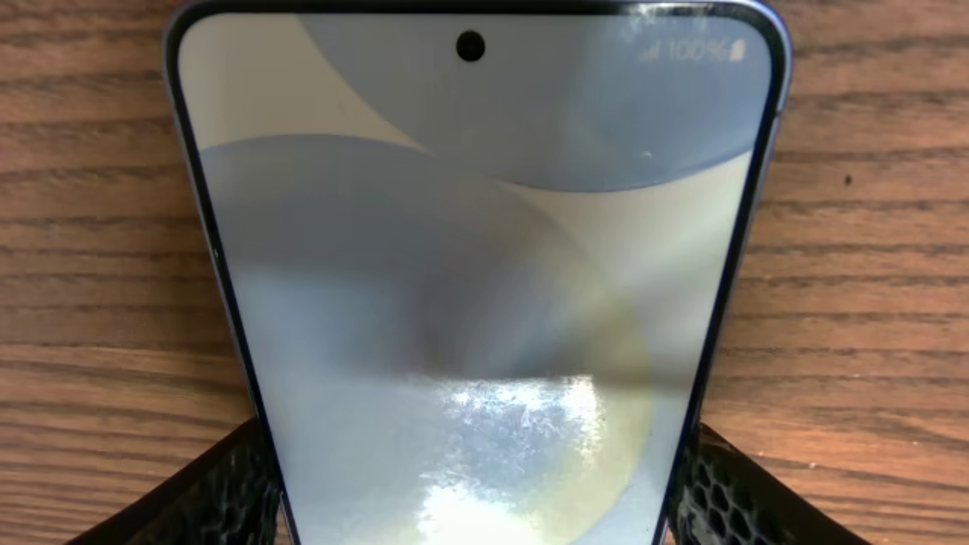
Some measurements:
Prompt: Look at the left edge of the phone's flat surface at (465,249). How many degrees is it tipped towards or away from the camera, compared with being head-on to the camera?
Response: 3 degrees away from the camera

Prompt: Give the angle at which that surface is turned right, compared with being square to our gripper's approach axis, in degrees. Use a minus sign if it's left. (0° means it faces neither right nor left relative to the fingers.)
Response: 0

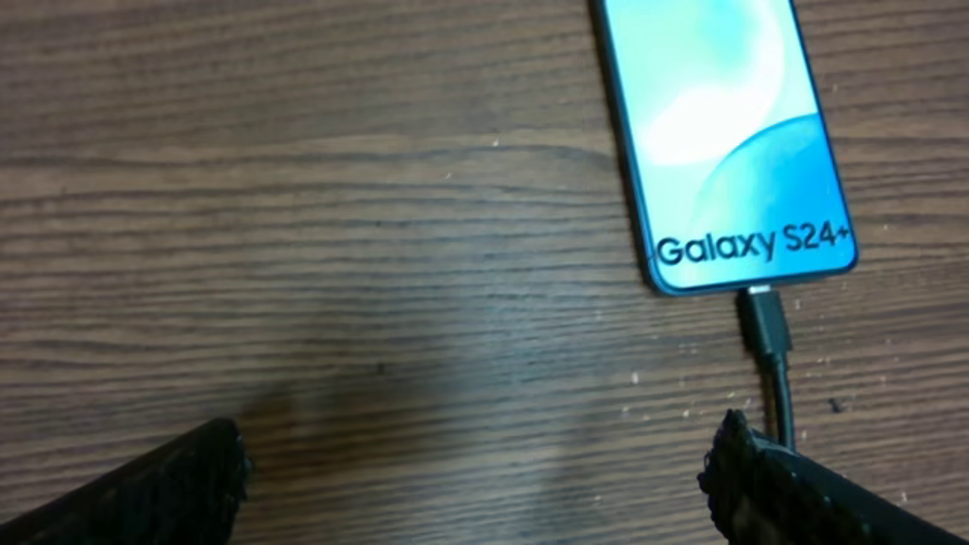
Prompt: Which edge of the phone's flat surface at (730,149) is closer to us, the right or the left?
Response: the left edge

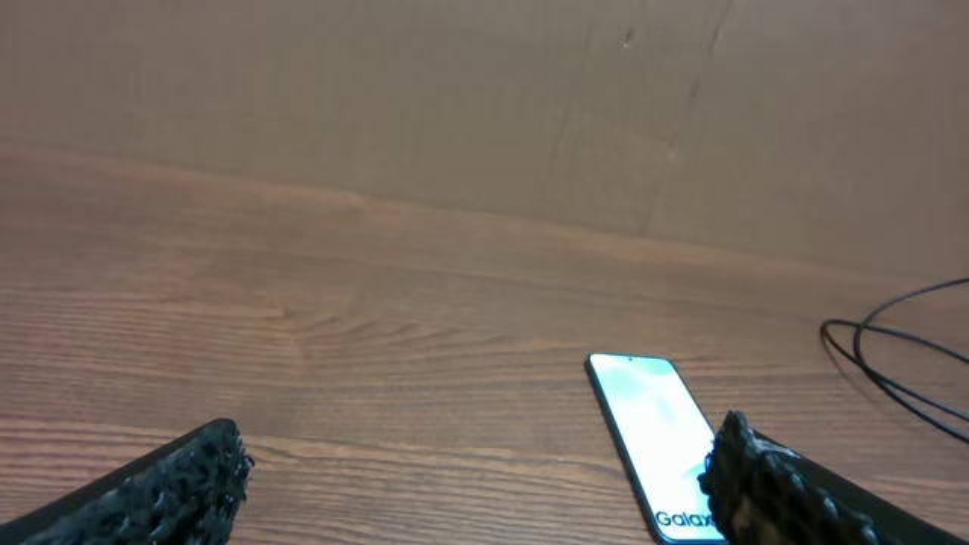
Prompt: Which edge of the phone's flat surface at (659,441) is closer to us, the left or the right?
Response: the left edge

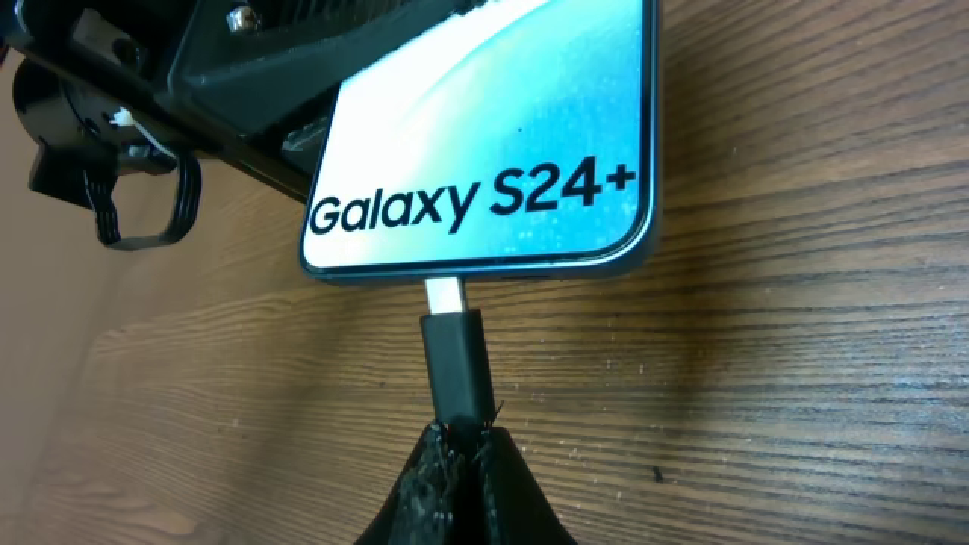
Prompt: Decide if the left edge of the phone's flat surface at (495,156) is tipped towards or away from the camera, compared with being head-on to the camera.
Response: away from the camera

